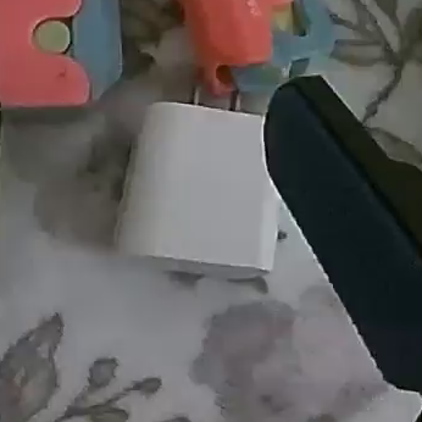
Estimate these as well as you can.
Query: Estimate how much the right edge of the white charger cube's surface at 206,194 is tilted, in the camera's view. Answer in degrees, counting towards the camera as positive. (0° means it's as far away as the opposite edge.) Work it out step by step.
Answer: Normal (right, down, forward): x=0.24, y=-0.13, z=-0.96
Result: -14
